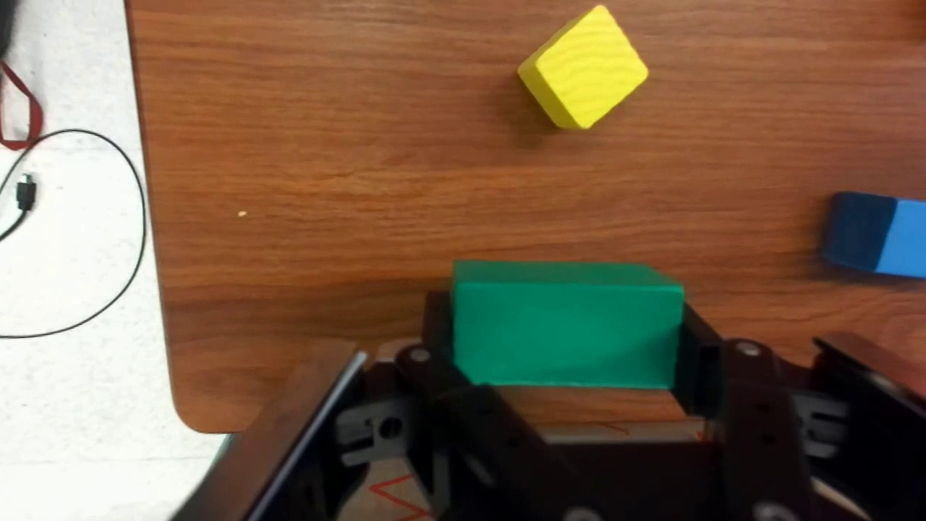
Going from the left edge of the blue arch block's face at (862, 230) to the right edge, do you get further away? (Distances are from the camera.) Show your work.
Normal (right, down, forward): (-1.00, -0.06, -0.03)
Result: no
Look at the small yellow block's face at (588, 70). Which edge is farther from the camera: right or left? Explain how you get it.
Normal (right, down, forward): (0.10, 0.28, -0.96)
Result: the right edge
